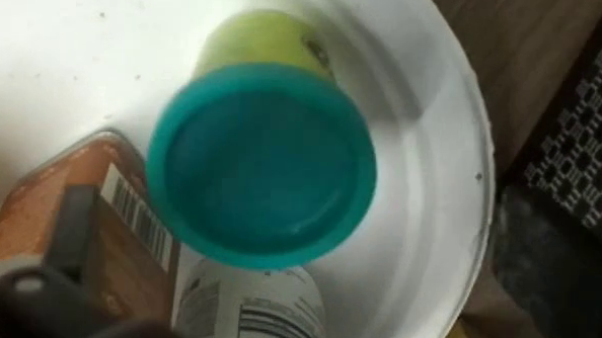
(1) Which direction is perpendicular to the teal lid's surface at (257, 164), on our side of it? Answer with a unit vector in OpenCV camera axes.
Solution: x=0.03, y=0.49, z=-0.87
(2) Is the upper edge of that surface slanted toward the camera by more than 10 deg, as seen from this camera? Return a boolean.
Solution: true
